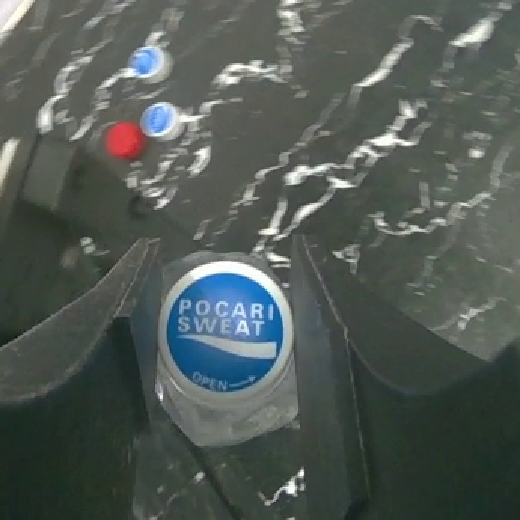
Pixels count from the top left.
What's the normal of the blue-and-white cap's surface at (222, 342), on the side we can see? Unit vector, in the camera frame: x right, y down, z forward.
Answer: (-0.06, -0.05, -1.00)
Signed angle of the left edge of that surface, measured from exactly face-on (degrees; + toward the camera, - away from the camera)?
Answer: -7
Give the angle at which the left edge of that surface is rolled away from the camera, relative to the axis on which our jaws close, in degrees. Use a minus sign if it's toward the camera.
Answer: 6
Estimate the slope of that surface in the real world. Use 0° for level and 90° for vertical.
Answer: 22°
